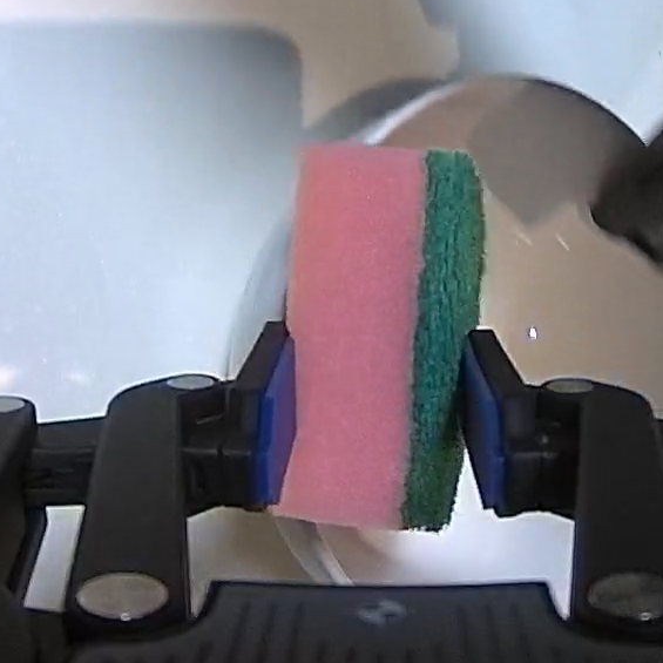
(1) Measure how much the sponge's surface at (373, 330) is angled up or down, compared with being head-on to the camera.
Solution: 4 deg down
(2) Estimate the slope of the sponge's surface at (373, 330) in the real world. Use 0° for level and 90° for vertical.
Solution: 40 deg
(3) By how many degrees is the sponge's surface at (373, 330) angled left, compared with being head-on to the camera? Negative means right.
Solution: 8
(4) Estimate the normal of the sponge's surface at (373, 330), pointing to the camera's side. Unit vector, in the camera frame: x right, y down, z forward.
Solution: [-0.18, 0.07, -0.98]
